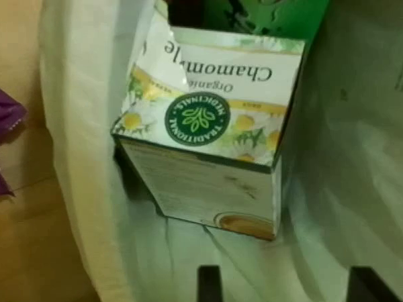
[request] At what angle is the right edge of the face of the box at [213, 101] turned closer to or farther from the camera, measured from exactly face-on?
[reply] closer by 5 degrees
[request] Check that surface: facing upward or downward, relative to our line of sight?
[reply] up
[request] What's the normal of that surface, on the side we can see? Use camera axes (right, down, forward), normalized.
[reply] [-0.10, -0.43, -0.90]
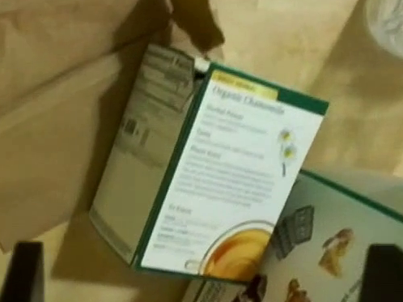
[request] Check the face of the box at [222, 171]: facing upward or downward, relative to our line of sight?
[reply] down
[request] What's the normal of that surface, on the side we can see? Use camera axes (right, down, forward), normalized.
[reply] [0.51, 0.28, -0.81]
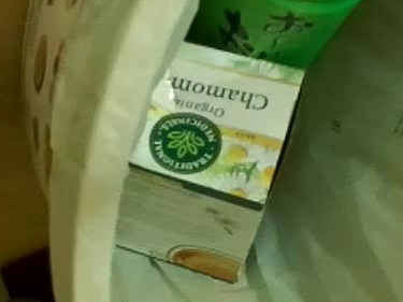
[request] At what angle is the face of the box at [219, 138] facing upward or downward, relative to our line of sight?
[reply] up by 30 degrees
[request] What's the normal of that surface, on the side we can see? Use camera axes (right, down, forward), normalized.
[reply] [0.05, -0.49, -0.87]
